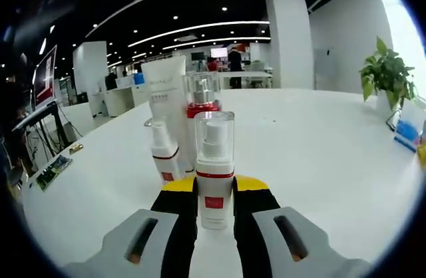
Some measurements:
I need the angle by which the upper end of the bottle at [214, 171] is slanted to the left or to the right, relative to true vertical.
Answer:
to the right by 6°
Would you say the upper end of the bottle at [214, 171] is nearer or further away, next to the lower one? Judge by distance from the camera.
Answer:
nearer
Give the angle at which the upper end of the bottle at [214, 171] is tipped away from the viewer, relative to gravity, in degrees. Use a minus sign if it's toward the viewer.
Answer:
10
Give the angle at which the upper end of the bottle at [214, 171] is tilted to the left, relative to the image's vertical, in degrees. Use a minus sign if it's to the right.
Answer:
-1
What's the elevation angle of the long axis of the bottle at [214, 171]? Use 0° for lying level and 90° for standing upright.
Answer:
78°
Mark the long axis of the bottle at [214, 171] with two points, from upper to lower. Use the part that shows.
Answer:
[215, 111] and [213, 229]
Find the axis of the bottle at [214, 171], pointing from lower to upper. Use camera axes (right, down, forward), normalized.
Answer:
[0.01, -0.95, -0.32]
